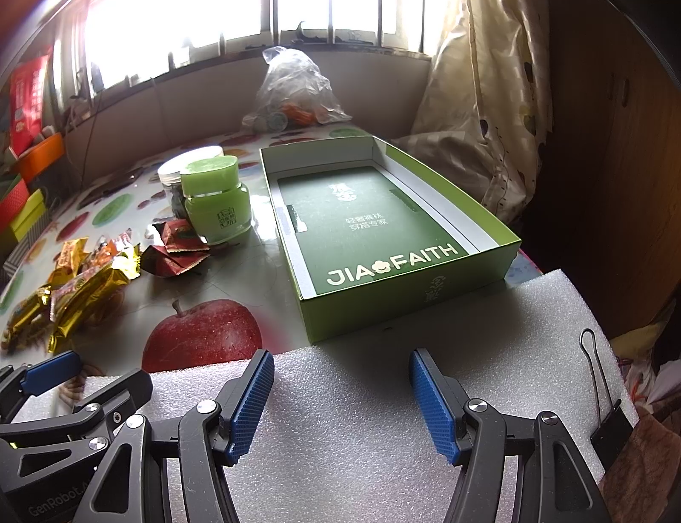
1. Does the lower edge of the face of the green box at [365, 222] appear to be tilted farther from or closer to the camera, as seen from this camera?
closer to the camera
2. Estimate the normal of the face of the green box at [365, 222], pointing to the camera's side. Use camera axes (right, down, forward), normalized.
[-0.02, -0.74, -0.67]
